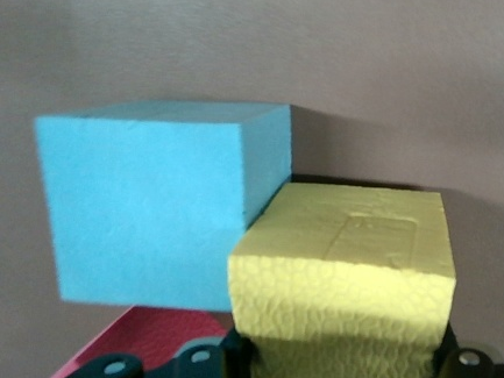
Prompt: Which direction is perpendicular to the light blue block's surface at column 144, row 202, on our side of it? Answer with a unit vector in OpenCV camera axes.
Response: [-0.32, 0.27, -0.91]

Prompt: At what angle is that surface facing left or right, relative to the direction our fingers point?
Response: Left by 4 degrees

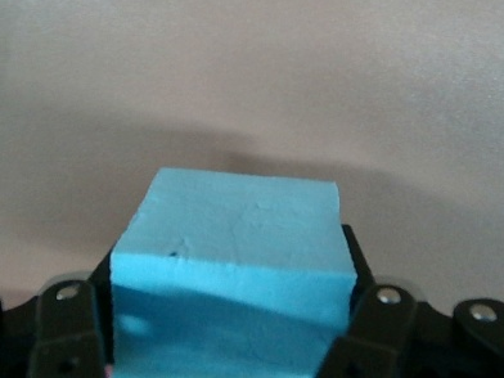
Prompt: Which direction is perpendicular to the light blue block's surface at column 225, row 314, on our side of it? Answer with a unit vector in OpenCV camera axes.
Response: [-0.05, 0.33, -0.94]

